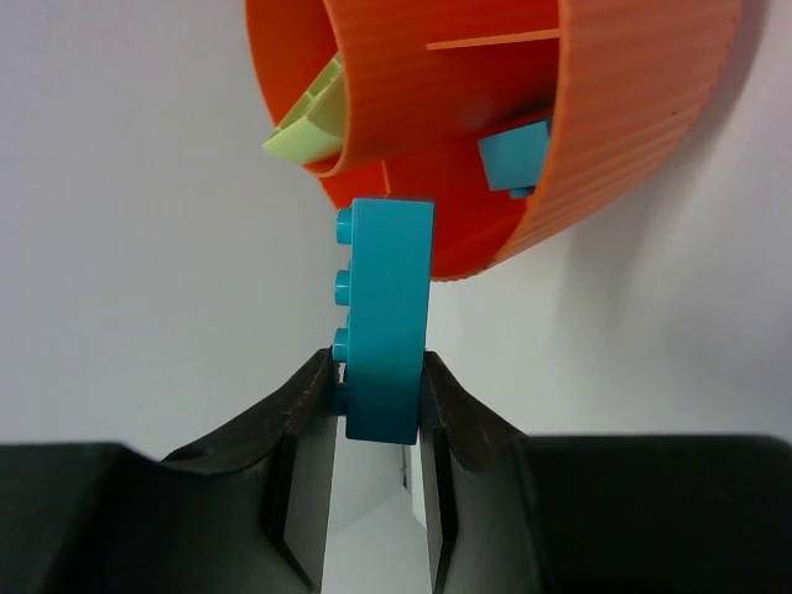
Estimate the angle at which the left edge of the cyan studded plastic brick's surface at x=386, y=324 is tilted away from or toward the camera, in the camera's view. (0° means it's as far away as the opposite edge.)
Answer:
away from the camera by 2 deg
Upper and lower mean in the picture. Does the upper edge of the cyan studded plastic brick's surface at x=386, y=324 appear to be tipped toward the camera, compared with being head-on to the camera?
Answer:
yes
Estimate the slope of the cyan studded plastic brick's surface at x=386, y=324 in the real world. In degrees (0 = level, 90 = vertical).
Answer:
59 deg
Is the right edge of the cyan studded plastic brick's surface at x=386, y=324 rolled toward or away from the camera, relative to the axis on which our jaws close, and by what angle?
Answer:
toward the camera by 1 deg
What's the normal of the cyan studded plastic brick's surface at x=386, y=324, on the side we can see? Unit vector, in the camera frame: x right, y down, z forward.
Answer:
[-0.02, 0.20, -0.98]
